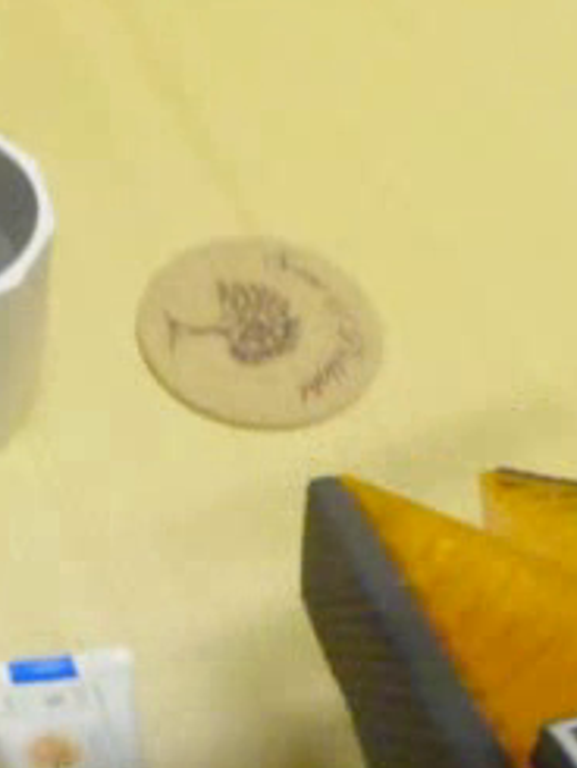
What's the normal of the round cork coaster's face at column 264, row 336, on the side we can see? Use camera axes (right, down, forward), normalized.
(0.24, -0.52, -0.82)
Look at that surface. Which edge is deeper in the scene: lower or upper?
The upper edge.
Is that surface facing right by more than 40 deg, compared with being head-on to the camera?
No.
